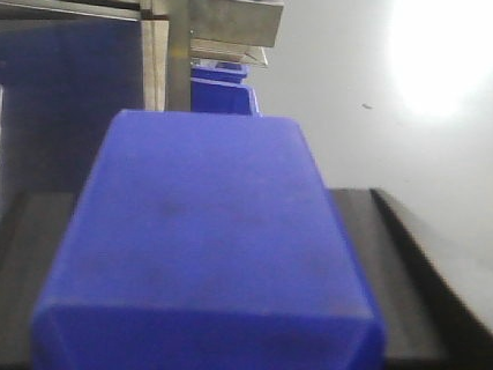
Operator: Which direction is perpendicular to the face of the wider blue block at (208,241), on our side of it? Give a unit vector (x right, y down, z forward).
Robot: x=0.05, y=-0.83, z=-0.56
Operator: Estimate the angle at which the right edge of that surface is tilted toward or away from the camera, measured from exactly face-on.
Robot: 2° away from the camera
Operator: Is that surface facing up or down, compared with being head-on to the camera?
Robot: up
